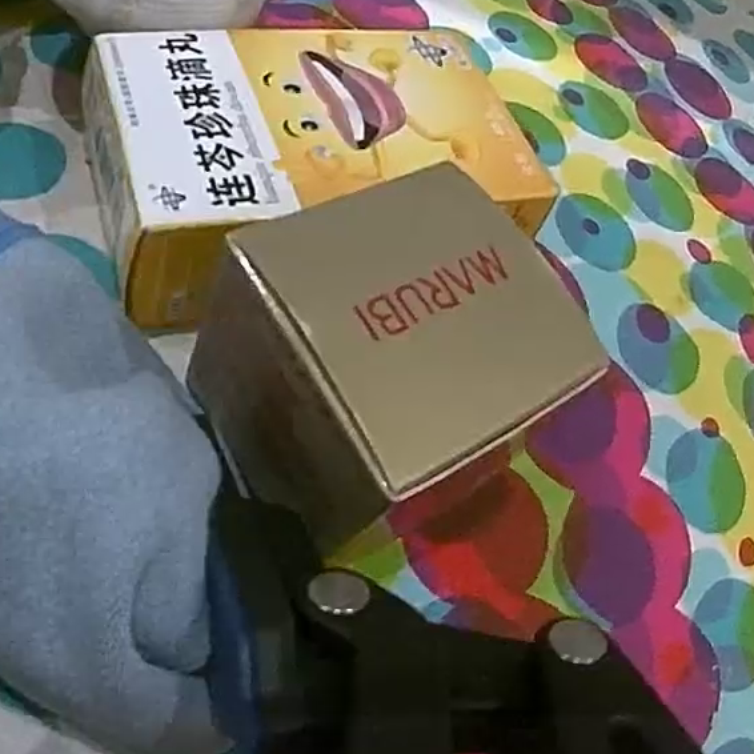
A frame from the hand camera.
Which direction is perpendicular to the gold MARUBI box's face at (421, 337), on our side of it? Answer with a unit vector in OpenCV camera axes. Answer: (0.34, -0.47, -0.82)
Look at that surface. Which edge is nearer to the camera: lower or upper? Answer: Lower.
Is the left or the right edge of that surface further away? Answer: Right.
